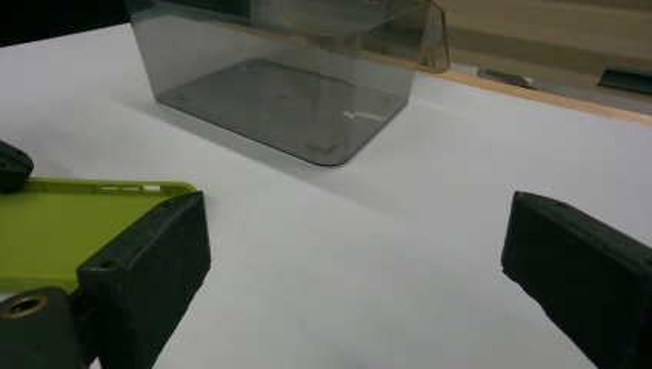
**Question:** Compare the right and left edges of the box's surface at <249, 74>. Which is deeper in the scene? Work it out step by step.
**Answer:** Normal (right, down, forward): x=-0.52, y=0.53, z=-0.67
Result: left

